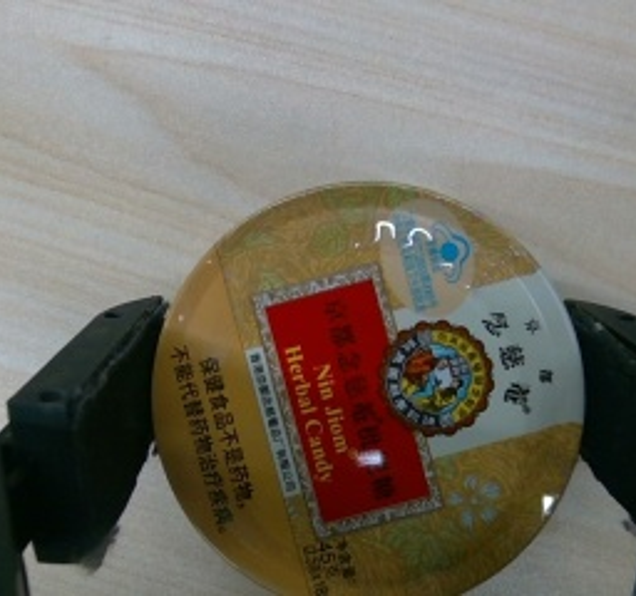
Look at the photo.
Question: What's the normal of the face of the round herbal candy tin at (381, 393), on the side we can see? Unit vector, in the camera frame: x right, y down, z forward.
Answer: [0.01, -0.03, -1.00]

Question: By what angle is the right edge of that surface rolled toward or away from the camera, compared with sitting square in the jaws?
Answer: 0 deg

